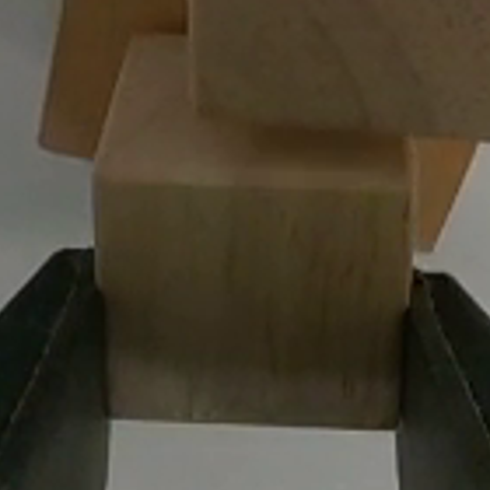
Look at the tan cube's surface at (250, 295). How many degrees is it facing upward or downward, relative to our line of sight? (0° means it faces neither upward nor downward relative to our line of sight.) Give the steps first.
Normal (right, down, forward): [-0.07, 0.56, -0.82]
Result: 36 degrees down
